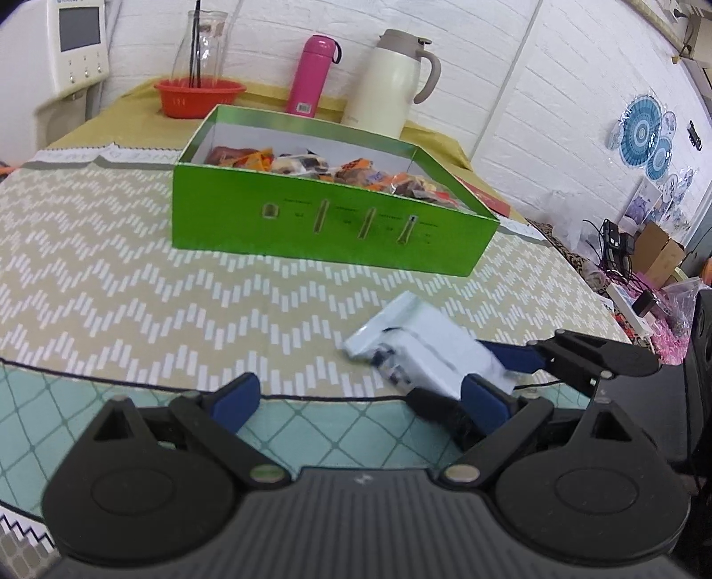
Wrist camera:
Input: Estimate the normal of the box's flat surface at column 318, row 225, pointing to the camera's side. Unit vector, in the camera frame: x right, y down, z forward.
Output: x=0.22, y=0.69, z=-0.69
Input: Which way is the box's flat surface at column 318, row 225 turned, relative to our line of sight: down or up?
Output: Down.
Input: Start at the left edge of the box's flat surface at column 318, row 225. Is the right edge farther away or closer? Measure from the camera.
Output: Farther away.
